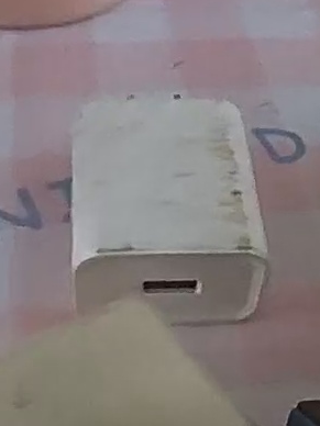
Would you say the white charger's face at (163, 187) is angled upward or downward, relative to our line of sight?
up
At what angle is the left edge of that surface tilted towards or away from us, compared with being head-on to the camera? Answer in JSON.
{"direction": "towards", "degrees": 3}
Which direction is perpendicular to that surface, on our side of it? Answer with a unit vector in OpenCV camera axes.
[0.04, -0.63, -0.77]
